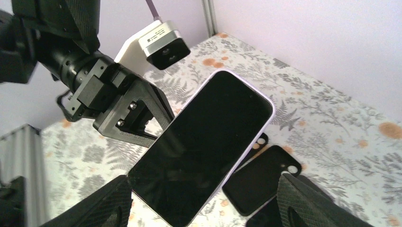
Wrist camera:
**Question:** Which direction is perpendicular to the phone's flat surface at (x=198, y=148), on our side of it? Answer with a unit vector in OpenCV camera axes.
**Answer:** x=0.05, y=-0.26, z=-0.96

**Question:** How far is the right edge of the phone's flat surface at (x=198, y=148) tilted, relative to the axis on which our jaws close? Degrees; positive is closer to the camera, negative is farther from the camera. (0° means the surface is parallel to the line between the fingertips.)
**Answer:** -5

